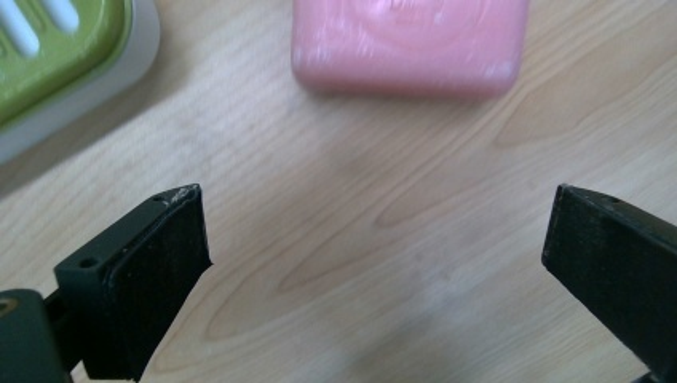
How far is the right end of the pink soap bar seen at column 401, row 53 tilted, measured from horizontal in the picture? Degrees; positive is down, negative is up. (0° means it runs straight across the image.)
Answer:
-1
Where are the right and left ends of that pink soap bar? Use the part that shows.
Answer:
column 521, row 52 and column 292, row 54
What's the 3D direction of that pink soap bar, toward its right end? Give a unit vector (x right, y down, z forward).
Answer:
(1.00, 0.00, -0.03)
